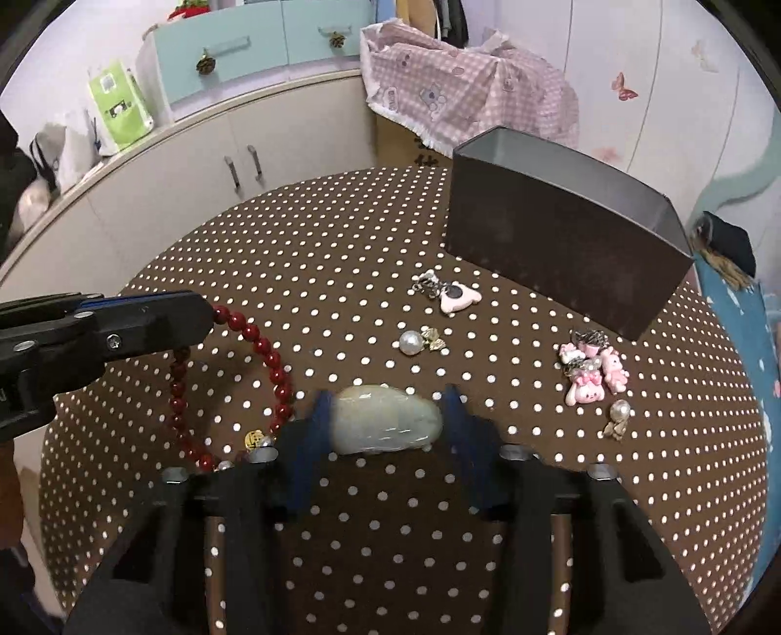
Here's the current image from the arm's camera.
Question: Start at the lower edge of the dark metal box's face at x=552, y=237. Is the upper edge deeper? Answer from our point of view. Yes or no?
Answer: No

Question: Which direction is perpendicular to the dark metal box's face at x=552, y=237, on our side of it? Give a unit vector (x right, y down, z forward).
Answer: x=-0.56, y=0.65, z=-0.51

